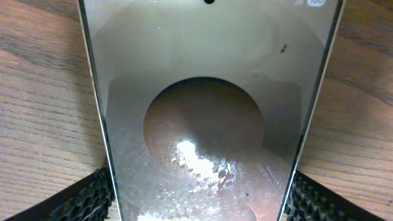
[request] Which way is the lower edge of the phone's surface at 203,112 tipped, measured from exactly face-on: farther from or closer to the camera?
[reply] farther
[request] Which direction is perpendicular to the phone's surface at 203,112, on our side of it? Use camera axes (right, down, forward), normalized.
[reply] [-0.01, 0.42, -0.91]
